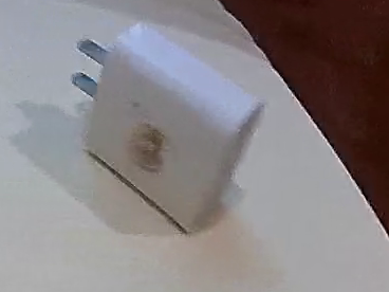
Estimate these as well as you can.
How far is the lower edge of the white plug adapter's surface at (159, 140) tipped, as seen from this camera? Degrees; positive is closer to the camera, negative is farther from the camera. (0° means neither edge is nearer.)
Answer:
-27
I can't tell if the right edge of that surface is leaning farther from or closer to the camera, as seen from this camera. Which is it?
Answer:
closer
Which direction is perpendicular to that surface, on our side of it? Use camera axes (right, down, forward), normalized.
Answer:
x=-0.41, y=0.40, z=-0.82
